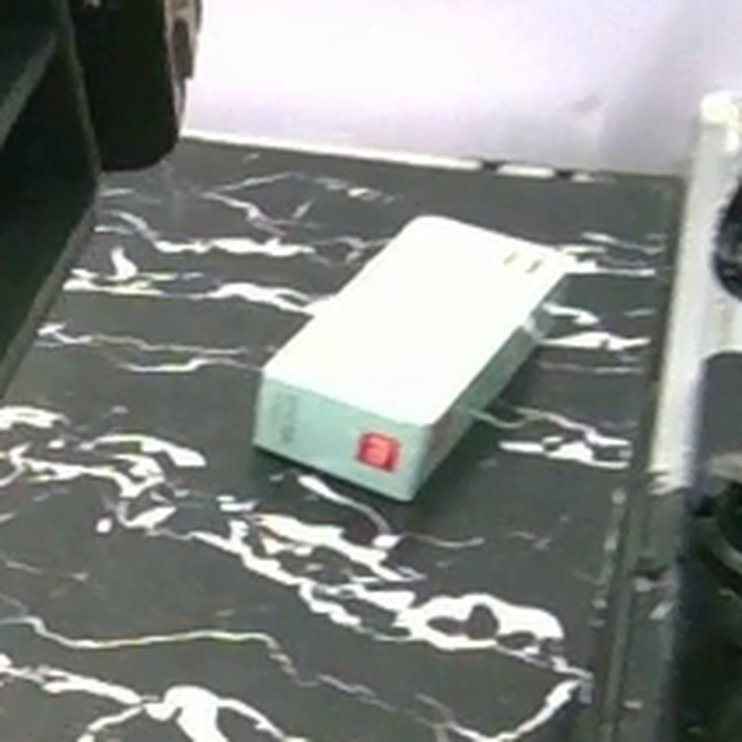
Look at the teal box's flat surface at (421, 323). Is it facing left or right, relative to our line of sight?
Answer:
Right.
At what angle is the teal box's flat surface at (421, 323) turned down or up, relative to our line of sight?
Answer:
Up by 56°.
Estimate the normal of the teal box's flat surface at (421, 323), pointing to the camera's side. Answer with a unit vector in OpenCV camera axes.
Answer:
(0.15, -0.81, -0.57)
